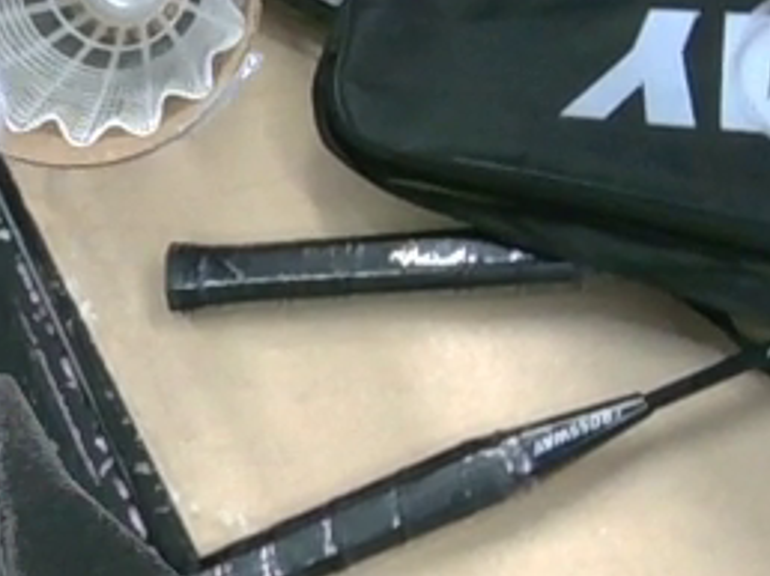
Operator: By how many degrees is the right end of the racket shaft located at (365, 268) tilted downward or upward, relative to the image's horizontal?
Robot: 3 degrees up
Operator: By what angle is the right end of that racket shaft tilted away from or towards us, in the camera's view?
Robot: 7 degrees towards
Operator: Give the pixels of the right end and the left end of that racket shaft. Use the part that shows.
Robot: (582, 258) and (164, 277)
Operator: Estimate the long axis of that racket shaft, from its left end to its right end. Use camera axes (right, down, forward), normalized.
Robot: (0.99, -0.04, -0.10)
